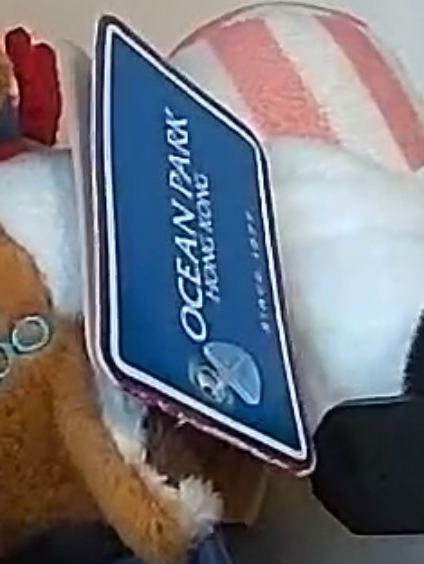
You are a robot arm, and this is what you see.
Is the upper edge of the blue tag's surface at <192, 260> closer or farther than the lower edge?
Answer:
Farther.
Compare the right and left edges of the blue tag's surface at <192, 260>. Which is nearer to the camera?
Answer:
The left edge.
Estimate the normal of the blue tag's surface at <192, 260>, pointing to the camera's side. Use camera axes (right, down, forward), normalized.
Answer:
(0.76, -0.42, -0.49)
